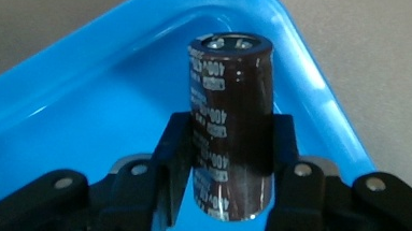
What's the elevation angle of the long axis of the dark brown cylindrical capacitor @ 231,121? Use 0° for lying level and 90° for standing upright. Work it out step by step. Ends: lower 237,221; upper 225,33
Axis, upper to lower (right, down, forward): [0.08, 0.89, 0.44]
Up: [0.05, 0.44, -0.90]
Result: 0 deg.
